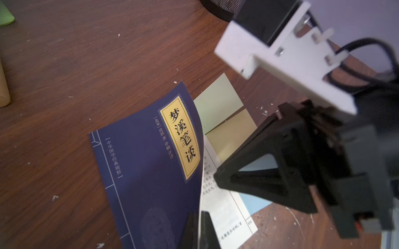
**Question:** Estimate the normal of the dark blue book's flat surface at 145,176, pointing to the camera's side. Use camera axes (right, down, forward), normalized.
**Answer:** x=0.20, y=-0.45, z=-0.87

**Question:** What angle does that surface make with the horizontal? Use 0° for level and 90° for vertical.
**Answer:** 0 degrees

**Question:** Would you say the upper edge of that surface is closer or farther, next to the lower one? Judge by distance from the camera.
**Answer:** Farther

